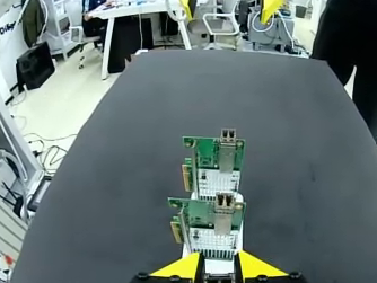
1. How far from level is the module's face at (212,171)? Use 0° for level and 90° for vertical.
85 deg.
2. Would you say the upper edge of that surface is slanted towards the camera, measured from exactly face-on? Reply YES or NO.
YES
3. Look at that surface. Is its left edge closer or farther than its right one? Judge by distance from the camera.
Farther.
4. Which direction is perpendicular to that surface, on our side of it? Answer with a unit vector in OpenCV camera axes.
x=-0.21, y=0.61, z=-0.77
